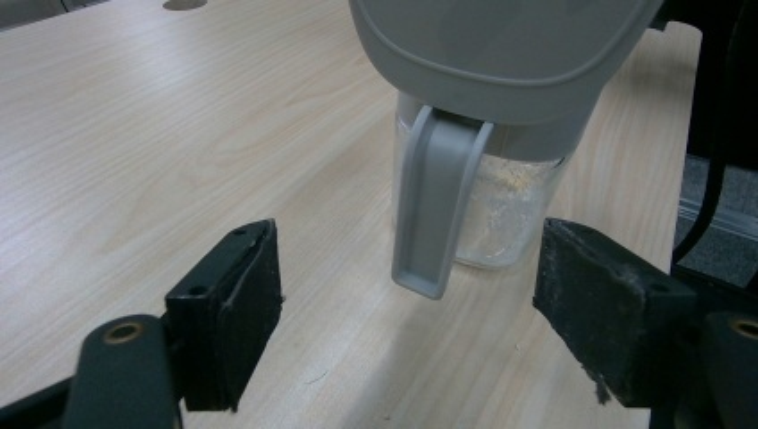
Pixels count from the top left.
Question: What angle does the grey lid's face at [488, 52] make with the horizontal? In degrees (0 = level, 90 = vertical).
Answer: 84 deg

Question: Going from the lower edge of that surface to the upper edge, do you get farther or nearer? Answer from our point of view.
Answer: nearer

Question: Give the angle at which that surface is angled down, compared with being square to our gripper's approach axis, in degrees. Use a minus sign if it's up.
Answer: 22

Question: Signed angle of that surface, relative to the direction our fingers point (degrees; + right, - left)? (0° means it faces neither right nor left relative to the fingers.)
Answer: -27

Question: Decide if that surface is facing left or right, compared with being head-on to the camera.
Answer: left

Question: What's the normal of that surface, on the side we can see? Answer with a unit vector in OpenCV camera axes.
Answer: (-0.42, 0.58, -0.70)

